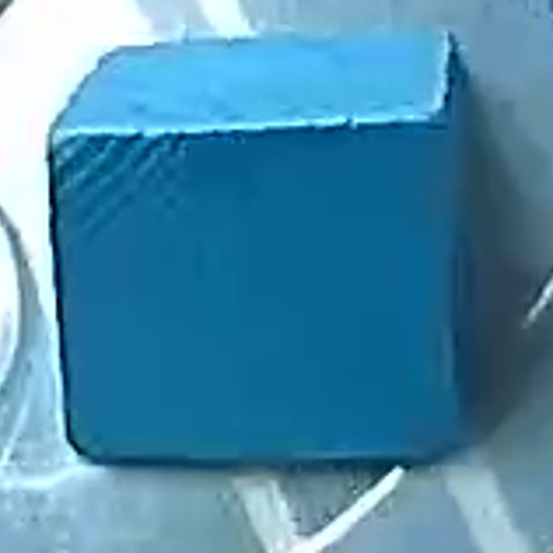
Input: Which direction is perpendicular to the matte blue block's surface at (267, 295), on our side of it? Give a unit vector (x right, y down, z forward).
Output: x=-0.11, y=0.34, z=-0.93
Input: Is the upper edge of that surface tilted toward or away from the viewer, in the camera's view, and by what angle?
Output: Toward the viewer by 21°.
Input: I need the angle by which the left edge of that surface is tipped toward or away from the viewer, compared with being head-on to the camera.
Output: Away from the viewer by 7°.
